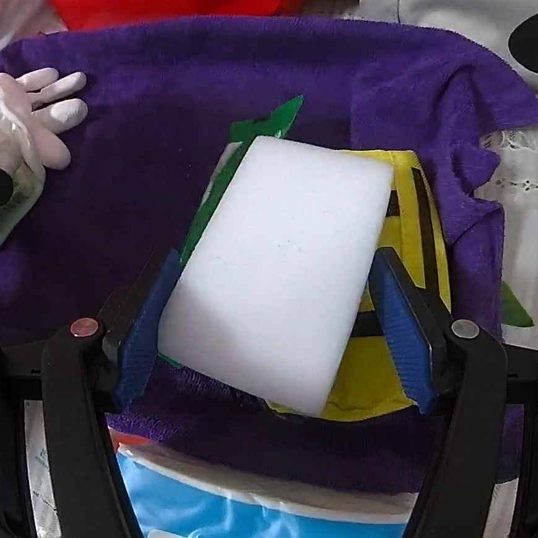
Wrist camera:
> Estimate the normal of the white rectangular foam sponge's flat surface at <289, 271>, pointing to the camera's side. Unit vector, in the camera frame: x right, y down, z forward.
[-0.16, -0.40, -0.90]
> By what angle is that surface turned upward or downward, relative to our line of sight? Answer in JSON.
{"direction": "up", "degrees": 23}
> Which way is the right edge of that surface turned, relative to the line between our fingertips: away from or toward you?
toward
